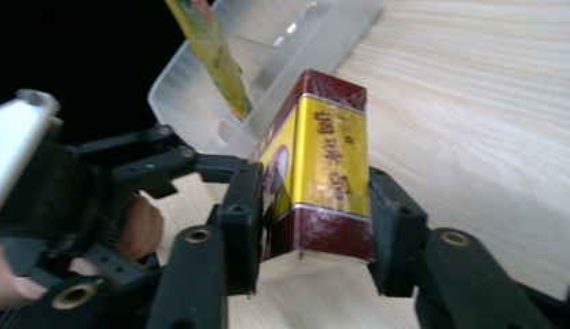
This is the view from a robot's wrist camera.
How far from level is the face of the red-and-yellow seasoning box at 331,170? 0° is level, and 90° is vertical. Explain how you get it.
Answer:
Normal (right, down, forward): (0.30, -0.37, -0.88)
Up: (-0.60, -0.44, -0.66)
Result: 56 degrees.
